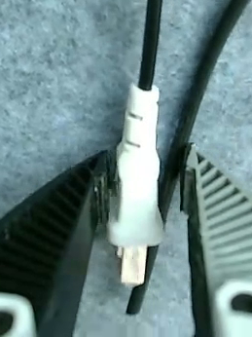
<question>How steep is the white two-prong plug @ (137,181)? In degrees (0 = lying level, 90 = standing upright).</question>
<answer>11°.</answer>
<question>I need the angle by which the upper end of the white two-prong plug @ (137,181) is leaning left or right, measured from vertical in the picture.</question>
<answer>3° right.</answer>
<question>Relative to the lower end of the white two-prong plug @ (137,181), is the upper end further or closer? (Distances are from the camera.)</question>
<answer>Closer.</answer>
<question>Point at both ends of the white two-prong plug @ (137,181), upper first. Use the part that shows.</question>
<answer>(142,85) and (131,285)</answer>
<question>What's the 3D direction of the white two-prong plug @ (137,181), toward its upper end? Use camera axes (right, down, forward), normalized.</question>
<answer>(0.05, -0.96, -0.29)</answer>
